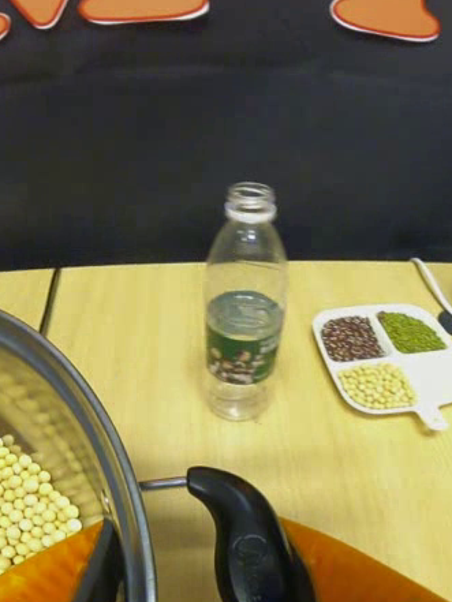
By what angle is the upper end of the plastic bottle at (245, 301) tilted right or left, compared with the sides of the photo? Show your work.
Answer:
Ends: upper (253, 182); lower (234, 419)
Result: 4° right
